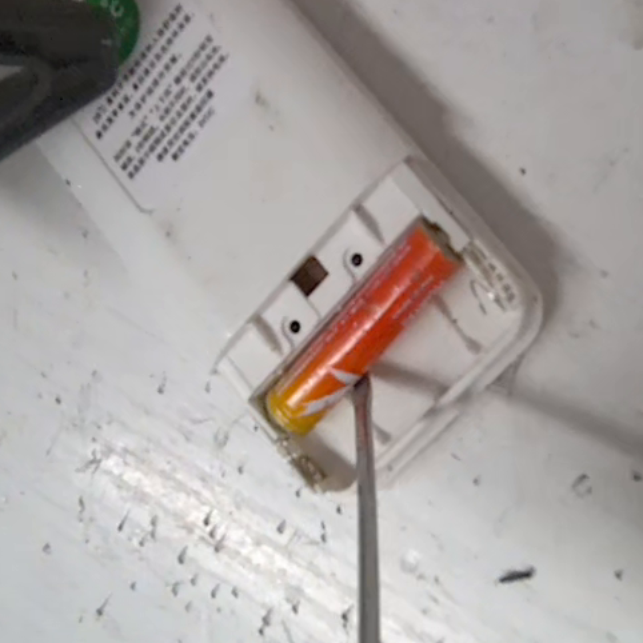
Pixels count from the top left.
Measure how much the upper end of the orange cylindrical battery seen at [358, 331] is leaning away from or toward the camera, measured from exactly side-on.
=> toward by 17°
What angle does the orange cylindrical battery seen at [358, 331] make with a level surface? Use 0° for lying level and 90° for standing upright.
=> 1°
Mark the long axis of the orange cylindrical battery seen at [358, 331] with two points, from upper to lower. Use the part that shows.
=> [441, 234] and [276, 427]
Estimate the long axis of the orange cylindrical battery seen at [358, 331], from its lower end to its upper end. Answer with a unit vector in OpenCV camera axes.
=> (0.64, -0.71, -0.30)
